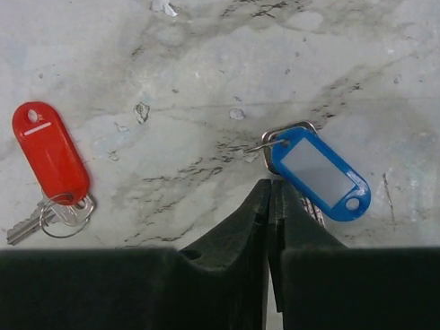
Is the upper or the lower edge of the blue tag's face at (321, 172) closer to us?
upper
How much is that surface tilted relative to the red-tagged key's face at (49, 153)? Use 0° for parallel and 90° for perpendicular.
2°
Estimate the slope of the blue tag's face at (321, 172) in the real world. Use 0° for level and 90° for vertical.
2°
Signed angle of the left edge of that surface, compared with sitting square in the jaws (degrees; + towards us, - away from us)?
-5
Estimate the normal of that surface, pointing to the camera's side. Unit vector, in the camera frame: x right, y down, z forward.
(-0.25, 0.26, -0.93)
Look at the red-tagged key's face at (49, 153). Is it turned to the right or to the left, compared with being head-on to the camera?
left
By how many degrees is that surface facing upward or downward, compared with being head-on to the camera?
14° down
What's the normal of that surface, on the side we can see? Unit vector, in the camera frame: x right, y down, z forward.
(-0.27, 0.23, -0.93)
